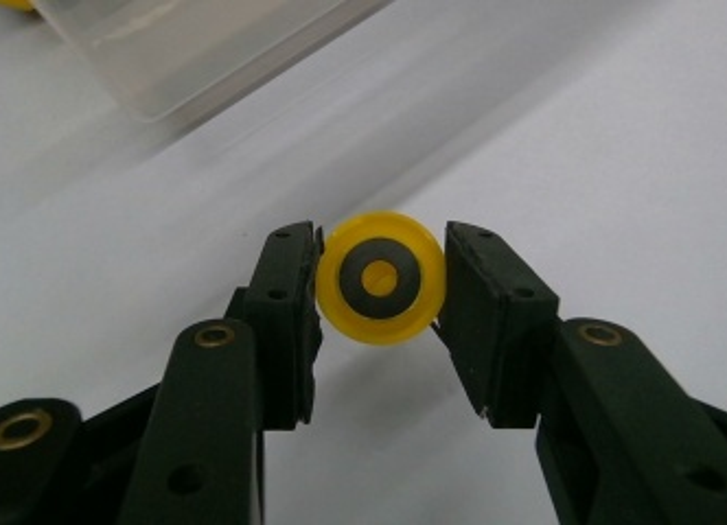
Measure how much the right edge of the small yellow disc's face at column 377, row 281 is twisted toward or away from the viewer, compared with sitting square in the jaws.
6 degrees toward.

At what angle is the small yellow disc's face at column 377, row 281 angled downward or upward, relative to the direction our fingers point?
13 degrees up.

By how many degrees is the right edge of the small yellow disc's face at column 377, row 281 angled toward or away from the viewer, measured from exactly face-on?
2 degrees toward.

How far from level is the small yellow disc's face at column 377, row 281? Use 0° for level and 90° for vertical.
22 degrees.

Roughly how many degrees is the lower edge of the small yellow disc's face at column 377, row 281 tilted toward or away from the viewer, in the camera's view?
6 degrees away.

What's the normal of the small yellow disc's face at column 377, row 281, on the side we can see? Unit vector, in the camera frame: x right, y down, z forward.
(-0.07, 0.07, -1.00)

